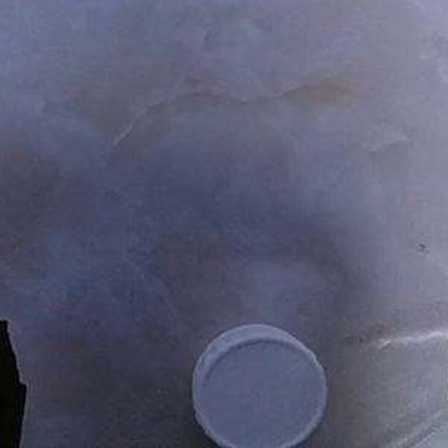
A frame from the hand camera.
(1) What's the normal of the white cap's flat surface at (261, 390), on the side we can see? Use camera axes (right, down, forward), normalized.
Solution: [0.10, -0.07, -0.99]
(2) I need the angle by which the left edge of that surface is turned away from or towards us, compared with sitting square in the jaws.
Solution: 7 deg towards
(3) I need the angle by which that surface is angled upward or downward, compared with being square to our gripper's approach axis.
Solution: 44 deg up
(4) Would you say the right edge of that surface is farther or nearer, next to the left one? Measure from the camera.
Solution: farther
